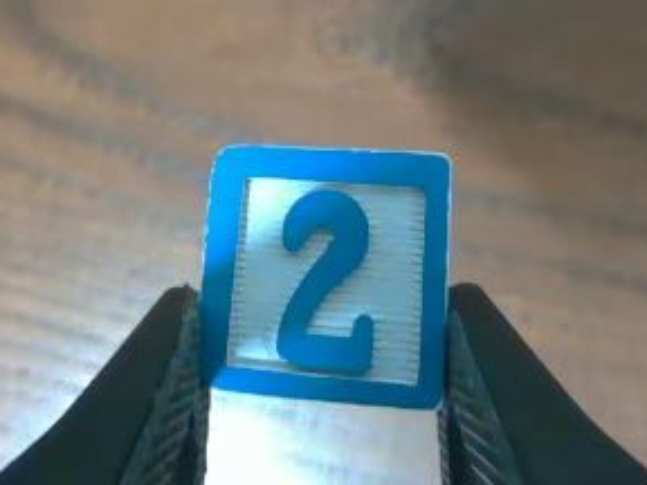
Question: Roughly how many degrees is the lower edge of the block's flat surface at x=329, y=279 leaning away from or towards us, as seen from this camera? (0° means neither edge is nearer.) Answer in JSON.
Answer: {"direction": "away", "degrees": 4}

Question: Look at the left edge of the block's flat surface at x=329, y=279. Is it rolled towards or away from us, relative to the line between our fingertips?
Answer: away

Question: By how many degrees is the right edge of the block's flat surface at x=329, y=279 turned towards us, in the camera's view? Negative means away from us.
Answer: 7

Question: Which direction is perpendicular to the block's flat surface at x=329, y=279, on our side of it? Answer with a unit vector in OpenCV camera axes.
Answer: (-0.14, 0.02, -0.99)

